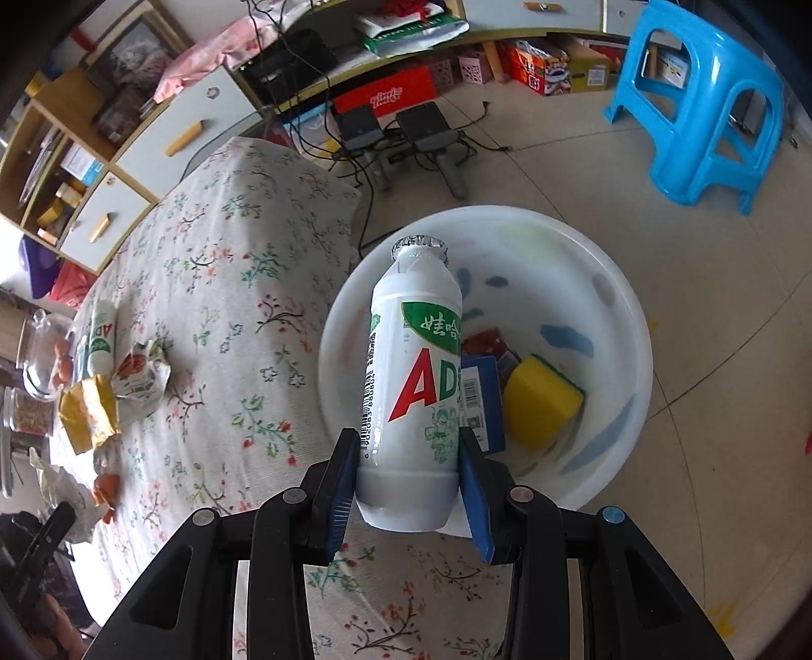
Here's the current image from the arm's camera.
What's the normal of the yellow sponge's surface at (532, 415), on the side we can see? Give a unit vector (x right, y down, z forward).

[-0.71, 0.35, -0.61]

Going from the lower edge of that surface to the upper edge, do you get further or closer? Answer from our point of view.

closer

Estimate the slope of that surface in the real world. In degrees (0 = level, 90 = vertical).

52 degrees

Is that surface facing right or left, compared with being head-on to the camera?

left

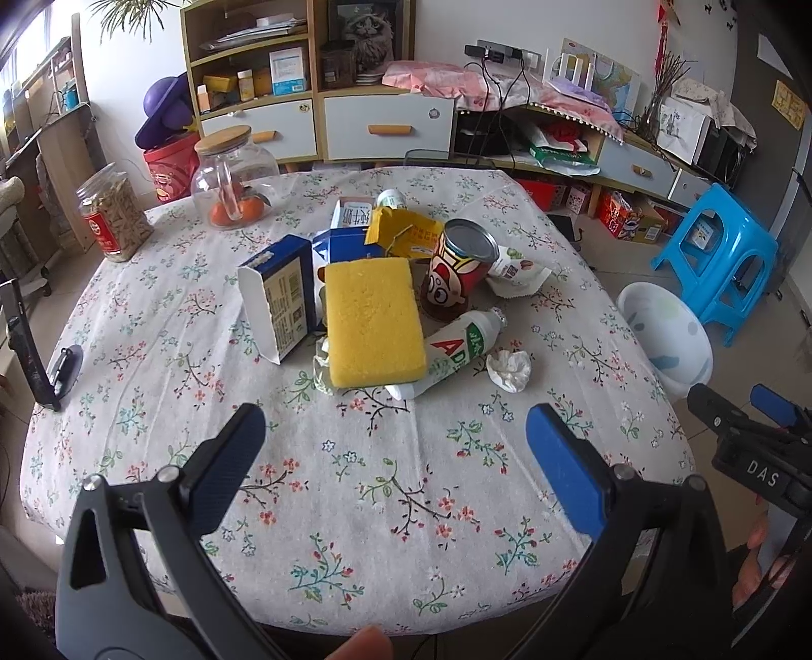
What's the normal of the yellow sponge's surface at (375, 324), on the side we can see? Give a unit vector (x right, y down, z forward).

[0.14, -0.44, -0.89]

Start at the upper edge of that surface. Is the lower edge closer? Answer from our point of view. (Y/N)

Y

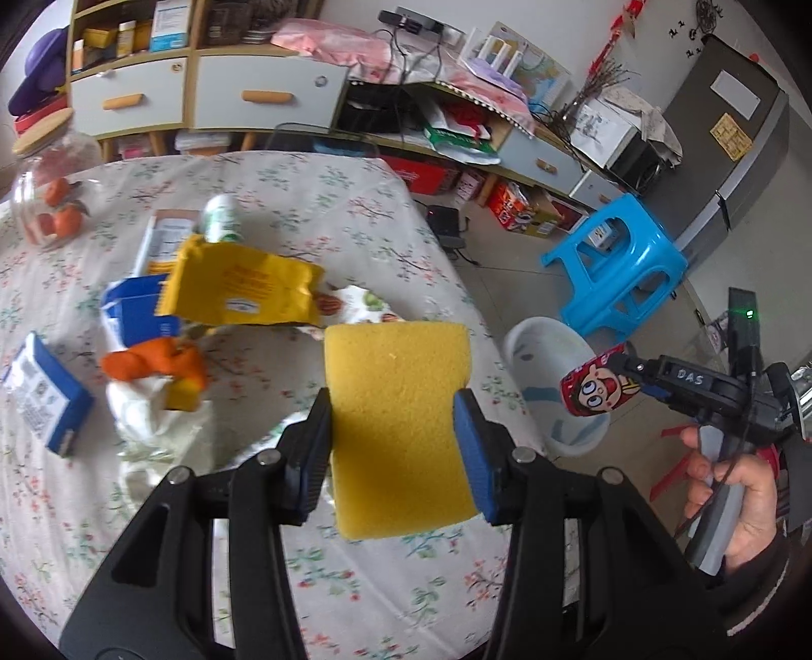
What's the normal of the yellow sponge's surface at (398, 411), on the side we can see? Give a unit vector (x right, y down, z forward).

[0.23, -0.25, -0.94]

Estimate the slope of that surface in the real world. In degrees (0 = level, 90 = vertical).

19 degrees

